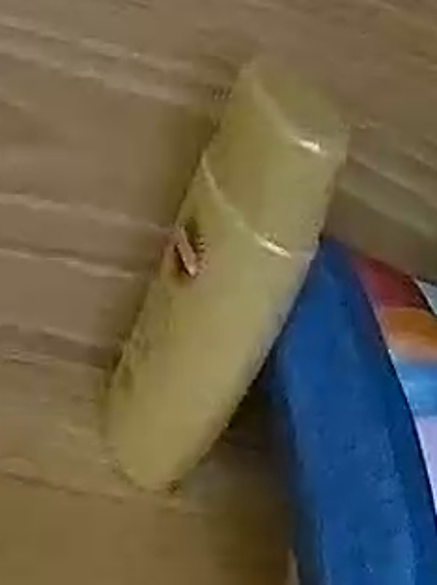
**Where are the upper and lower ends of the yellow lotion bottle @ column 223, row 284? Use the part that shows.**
column 301, row 79 and column 128, row 483

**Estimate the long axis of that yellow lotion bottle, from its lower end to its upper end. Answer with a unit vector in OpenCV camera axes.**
(0.38, -0.77, -0.51)

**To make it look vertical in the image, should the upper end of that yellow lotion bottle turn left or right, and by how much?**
Turn it 23 degrees left

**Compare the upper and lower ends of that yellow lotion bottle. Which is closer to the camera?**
The upper end

